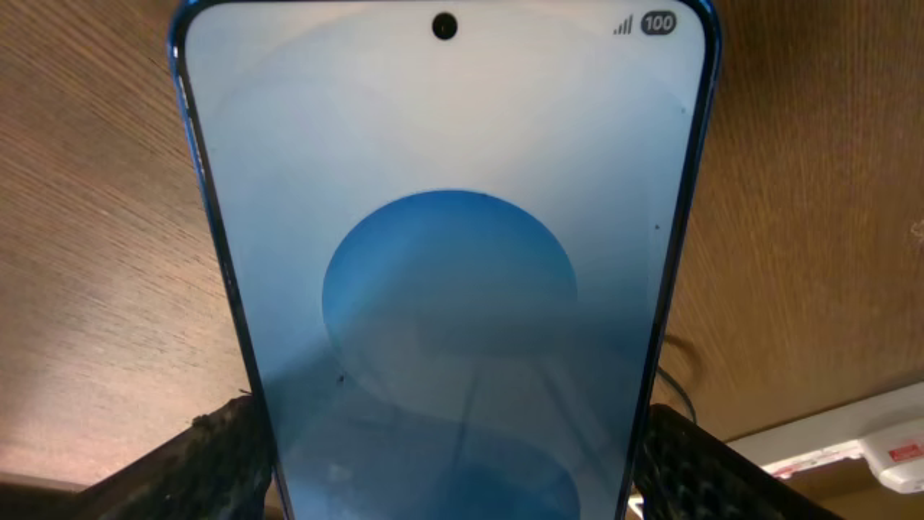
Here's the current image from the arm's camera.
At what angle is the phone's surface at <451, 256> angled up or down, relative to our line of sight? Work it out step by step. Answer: Normal (right, down, forward): (0.00, 0.40, -0.92)
Result: 23° down
